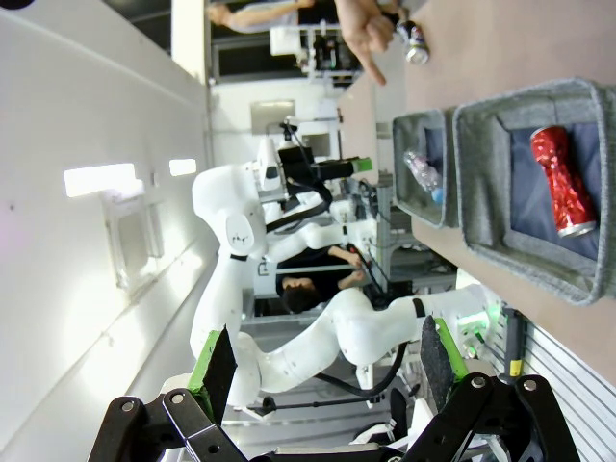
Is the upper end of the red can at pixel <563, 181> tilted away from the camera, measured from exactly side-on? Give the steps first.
Ends: upper <543, 127>; lower <579, 235>
Axis, lower to upper (right, down, forward): x=-0.14, y=-0.95, z=0.26
Result: Yes
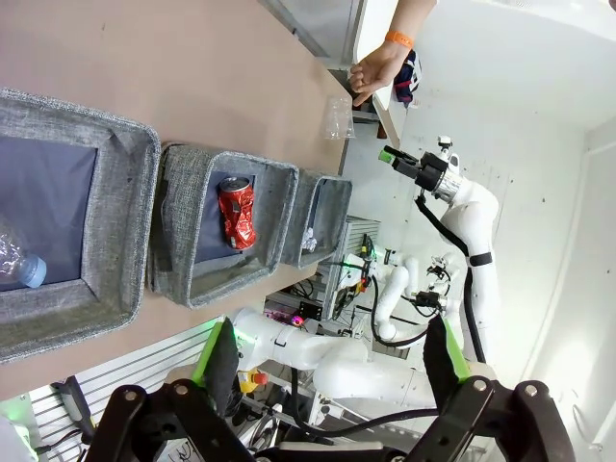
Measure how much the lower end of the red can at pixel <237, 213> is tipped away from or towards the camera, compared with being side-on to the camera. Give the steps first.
Ends: lower <242, 249>; upper <233, 177>
Axis, upper to lower (right, down, forward): x=0.02, y=0.84, z=0.54
Result: 29 deg away
